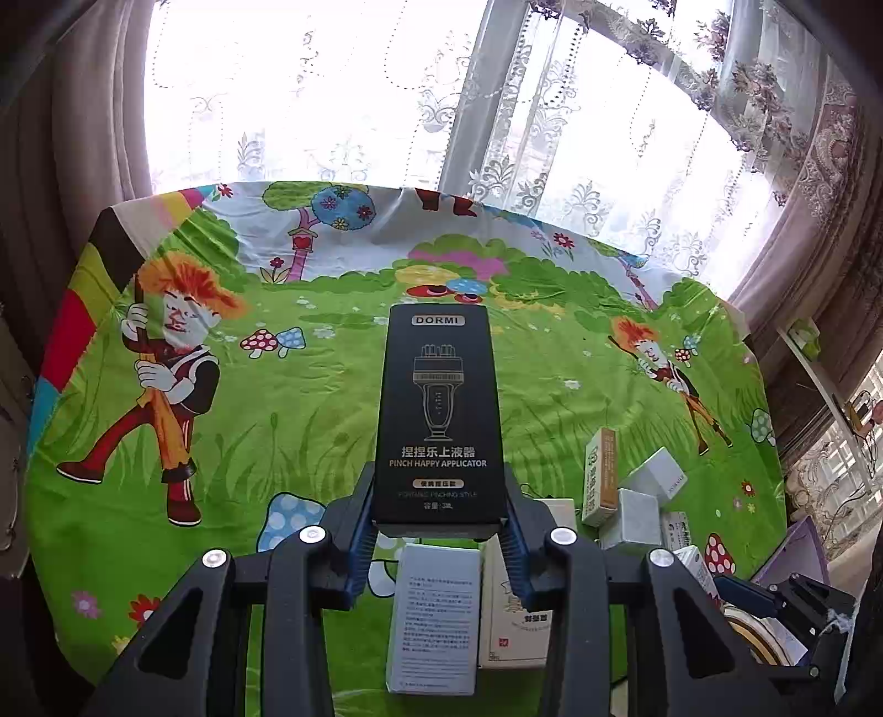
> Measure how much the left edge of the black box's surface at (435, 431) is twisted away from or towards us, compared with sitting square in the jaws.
0°
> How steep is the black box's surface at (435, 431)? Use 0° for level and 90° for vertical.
19°
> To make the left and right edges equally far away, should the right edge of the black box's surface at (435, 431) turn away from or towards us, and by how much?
0°
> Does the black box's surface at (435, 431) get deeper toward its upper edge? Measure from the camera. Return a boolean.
True
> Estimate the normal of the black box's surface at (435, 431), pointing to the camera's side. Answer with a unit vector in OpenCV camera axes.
(0.02, -0.54, -0.84)
